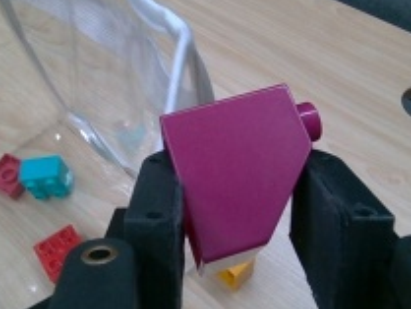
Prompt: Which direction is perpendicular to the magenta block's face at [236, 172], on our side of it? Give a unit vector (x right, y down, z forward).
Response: [0.07, -0.24, -0.97]

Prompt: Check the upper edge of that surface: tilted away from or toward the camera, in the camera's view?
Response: Away.

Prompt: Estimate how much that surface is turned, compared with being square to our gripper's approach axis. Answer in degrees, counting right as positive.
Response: 4

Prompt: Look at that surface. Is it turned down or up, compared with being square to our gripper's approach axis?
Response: Up.

